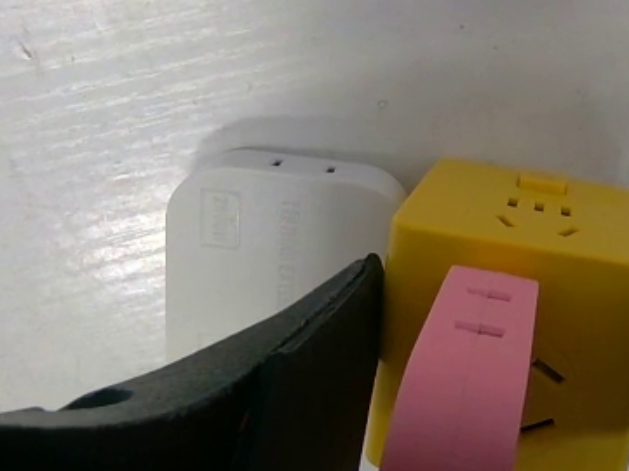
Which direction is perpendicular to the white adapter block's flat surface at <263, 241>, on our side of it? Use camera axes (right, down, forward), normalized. x=-0.21, y=0.29, z=-0.93
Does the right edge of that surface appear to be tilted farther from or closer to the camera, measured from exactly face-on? Closer to the camera.
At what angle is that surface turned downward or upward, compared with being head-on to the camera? 18° downward.
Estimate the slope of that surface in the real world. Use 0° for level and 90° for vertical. 12°.
